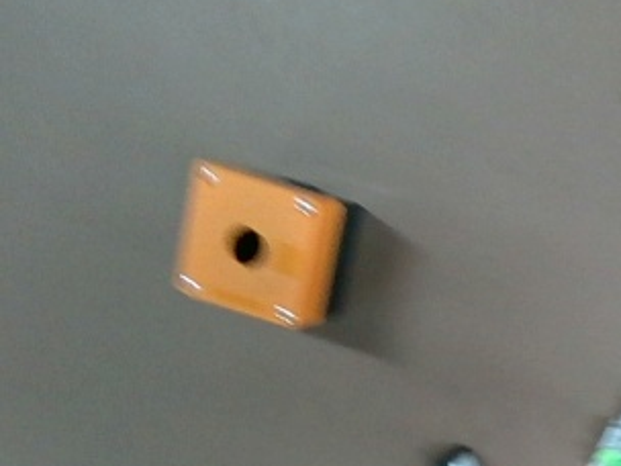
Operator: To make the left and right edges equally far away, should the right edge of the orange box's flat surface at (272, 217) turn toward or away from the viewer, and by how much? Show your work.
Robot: Normal (right, down, forward): [-0.42, 0.03, -0.91]
Result: turn it away from the viewer by 27°
